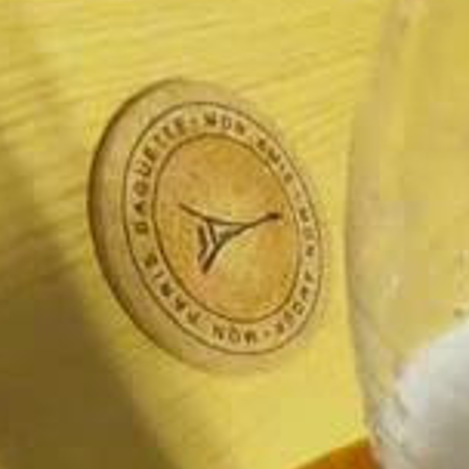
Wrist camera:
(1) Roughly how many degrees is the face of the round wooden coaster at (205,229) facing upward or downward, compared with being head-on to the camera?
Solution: 14 deg up
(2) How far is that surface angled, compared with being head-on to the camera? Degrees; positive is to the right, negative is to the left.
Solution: 41
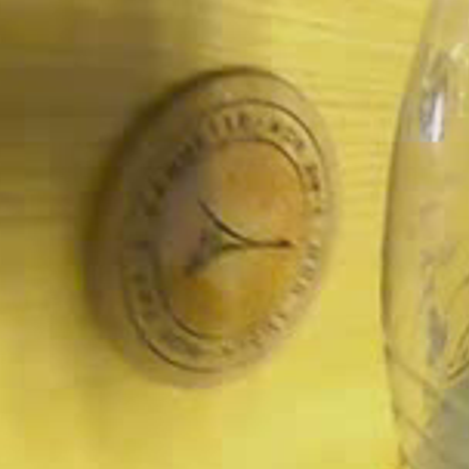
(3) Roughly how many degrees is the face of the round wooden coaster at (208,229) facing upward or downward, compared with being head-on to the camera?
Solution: 16 deg down
